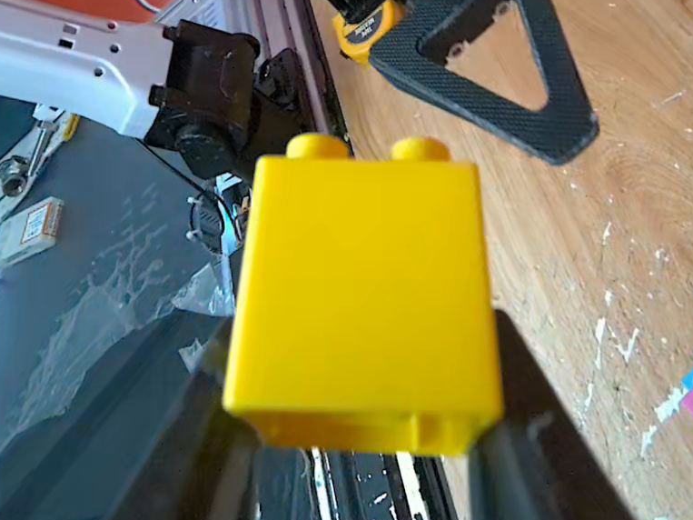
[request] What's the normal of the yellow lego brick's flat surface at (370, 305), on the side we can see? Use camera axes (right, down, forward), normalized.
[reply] x=-0.04, y=-0.28, z=-0.96
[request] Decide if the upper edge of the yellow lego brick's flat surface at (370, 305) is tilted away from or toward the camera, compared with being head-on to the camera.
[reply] Away.
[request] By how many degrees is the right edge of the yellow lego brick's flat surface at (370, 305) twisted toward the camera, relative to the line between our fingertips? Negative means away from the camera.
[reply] 1
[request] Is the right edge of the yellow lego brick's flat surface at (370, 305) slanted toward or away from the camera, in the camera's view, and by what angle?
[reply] Toward by 1 degree.
